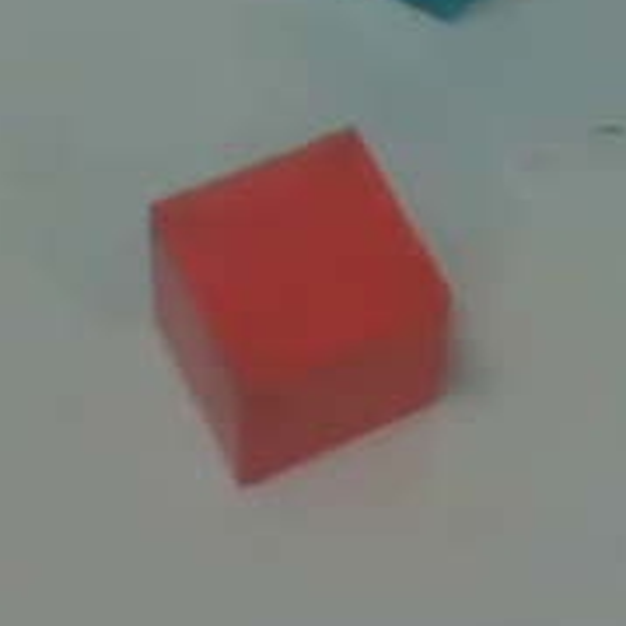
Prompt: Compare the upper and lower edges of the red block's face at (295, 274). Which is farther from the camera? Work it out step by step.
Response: Normal (right, down, forward): (0.02, -0.44, -0.90)
Result: the upper edge

